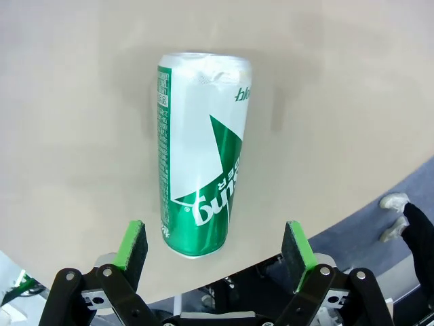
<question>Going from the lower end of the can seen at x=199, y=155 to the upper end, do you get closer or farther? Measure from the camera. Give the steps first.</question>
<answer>Ends: upper x=205, y=53; lower x=195, y=257
Axis, lower to upper (right, down, forward): x=0.08, y=-0.88, z=-0.47
Result: Closer.</answer>
